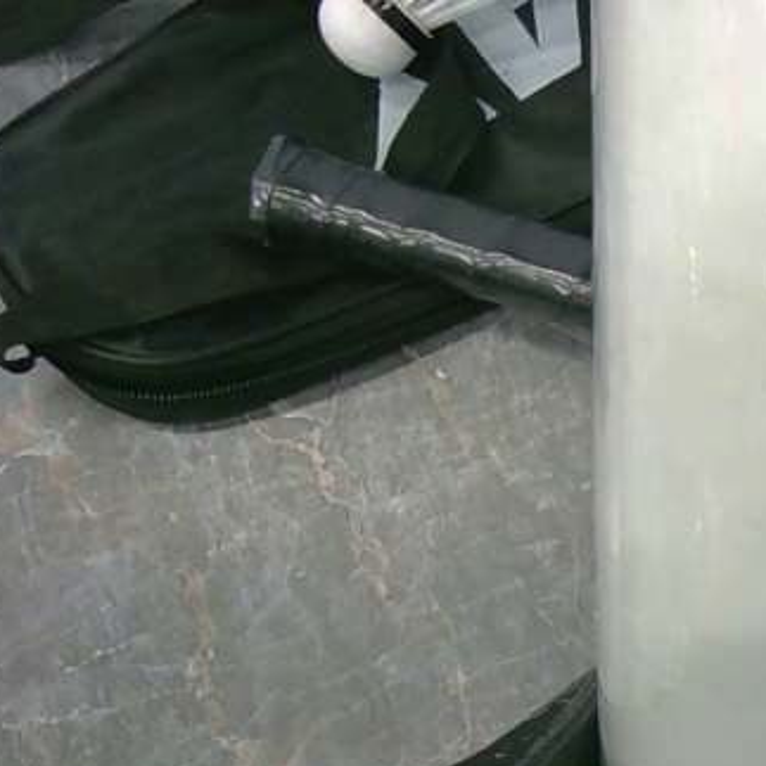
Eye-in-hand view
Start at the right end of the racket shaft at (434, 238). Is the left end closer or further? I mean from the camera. further
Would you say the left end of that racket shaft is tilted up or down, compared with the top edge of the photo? up
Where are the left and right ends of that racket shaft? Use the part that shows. (251, 181) and (595, 287)
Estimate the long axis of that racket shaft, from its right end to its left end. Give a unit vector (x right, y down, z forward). x=-0.91, y=-0.25, z=0.33
